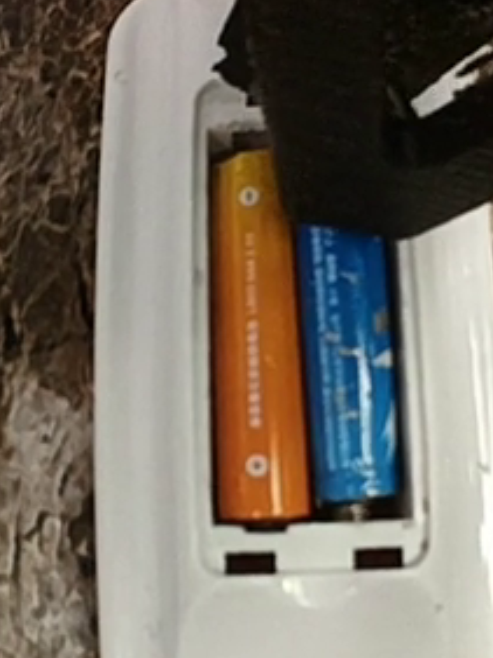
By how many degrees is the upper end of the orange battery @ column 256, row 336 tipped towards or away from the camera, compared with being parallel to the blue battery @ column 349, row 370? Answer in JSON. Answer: {"direction": "away", "degrees": 2}
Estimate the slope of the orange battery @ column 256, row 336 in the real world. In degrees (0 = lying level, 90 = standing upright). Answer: 0°
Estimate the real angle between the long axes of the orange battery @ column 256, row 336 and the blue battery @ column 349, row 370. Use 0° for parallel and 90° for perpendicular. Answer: 2°
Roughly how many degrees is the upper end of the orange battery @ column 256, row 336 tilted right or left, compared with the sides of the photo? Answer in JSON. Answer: {"direction": "left", "degrees": 2}
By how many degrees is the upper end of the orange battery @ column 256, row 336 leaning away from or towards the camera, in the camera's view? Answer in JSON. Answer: {"direction": "away", "degrees": 13}
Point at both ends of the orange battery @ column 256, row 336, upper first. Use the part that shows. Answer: column 249, row 150 and column 263, row 522
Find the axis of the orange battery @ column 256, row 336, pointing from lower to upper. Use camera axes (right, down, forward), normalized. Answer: [-0.04, -0.97, 0.22]
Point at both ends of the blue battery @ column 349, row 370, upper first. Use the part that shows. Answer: column 339, row 224 and column 358, row 517
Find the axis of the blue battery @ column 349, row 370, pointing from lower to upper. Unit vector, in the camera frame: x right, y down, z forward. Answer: [-0.05, -0.98, 0.18]
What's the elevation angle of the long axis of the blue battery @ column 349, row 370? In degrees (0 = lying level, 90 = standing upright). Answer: 2°
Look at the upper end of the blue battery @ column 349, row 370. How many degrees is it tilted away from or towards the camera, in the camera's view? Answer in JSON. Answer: {"direction": "away", "degrees": 7}
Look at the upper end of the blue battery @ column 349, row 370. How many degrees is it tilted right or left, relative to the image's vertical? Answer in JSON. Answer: {"direction": "left", "degrees": 4}
